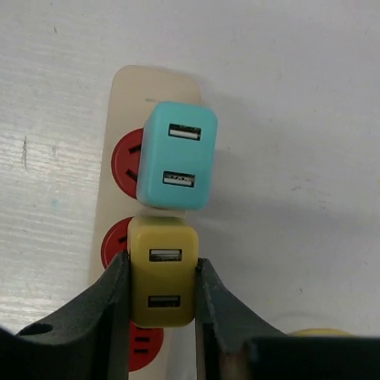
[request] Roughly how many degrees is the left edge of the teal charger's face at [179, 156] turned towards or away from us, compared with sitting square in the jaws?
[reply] Towards by 6 degrees
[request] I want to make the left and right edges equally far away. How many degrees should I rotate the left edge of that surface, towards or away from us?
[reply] Turn it away from us by 5 degrees
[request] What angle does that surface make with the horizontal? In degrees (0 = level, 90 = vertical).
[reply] 2 degrees
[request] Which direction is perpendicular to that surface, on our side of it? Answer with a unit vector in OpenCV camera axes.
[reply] [0.12, -0.01, -0.99]
